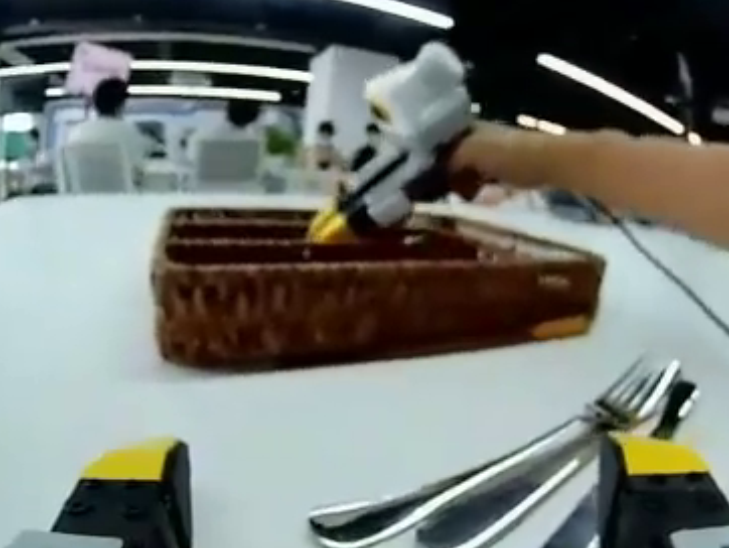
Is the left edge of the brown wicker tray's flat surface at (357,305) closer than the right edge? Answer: Yep.
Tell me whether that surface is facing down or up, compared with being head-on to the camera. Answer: Down.
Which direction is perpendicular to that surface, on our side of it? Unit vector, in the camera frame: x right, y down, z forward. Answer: (0.41, 0.21, -0.89)
